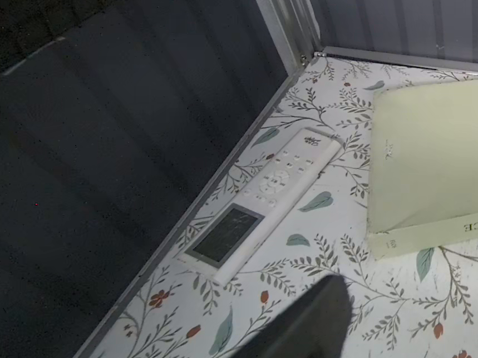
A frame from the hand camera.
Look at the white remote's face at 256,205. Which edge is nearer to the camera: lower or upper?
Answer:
The lower edge.
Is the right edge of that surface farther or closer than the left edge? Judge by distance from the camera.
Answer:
Closer.
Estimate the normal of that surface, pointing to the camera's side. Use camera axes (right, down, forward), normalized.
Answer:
(-0.36, -0.59, -0.73)
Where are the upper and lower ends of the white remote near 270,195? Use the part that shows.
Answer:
326,131 and 201,274
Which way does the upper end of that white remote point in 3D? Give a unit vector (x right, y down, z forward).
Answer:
(0.62, -0.73, 0.28)
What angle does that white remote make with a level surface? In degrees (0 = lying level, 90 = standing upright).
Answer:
1 degree.
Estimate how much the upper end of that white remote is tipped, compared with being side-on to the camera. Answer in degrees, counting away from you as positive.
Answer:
17
